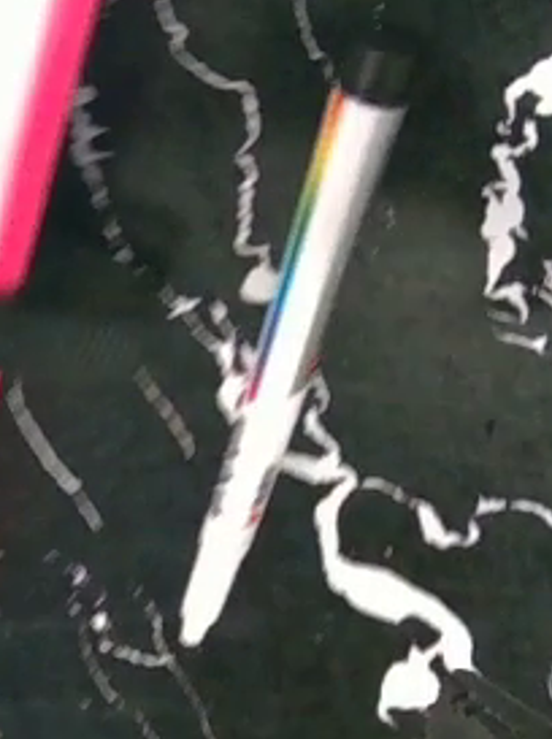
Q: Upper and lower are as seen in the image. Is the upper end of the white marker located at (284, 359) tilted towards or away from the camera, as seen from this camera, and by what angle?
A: towards by 39°
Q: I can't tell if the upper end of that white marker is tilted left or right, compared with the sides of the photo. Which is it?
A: right
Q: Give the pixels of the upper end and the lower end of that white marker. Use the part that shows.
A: (383, 49) and (192, 646)
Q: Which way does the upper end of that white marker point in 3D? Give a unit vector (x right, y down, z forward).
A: (0.24, -0.76, -0.60)
